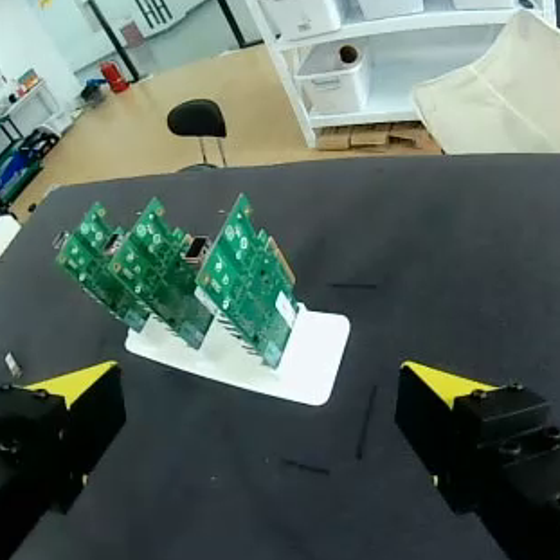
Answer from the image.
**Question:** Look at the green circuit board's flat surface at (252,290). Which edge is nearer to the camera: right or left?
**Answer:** The left edge.

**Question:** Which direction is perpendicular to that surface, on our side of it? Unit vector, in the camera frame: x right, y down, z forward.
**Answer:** (0.87, 0.11, -0.47)

